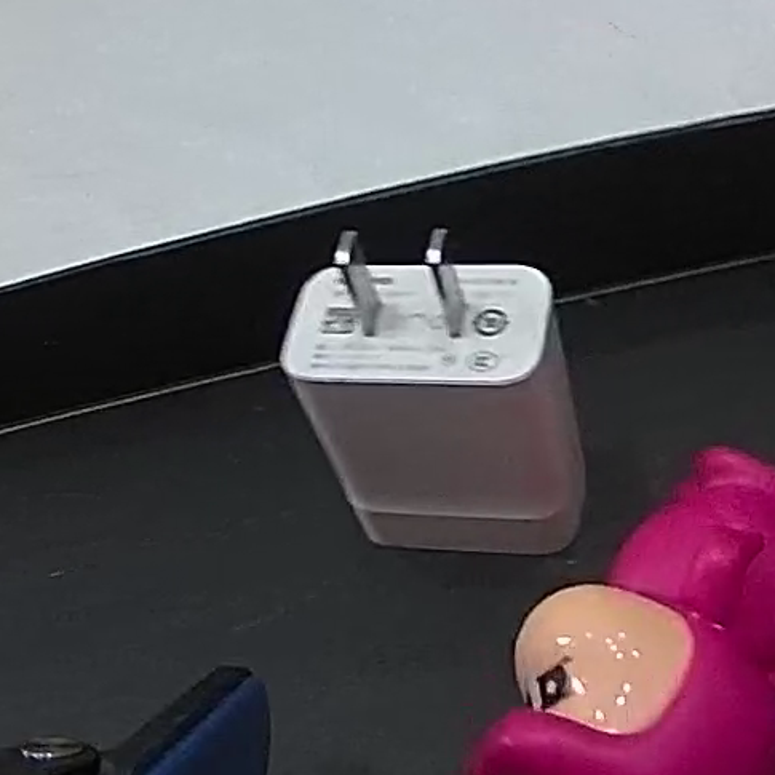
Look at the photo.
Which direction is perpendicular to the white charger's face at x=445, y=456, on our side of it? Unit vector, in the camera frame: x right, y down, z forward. (-0.18, 0.77, -0.62)
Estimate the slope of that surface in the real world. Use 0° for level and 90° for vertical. 89 deg
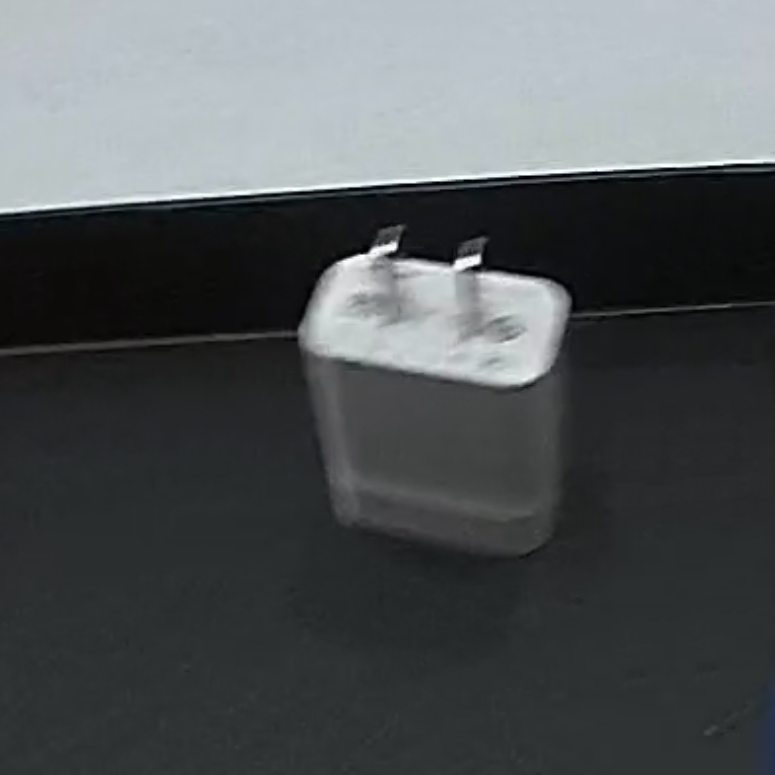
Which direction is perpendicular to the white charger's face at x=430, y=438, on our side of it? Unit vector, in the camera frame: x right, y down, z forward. (-0.28, 0.73, -0.62)
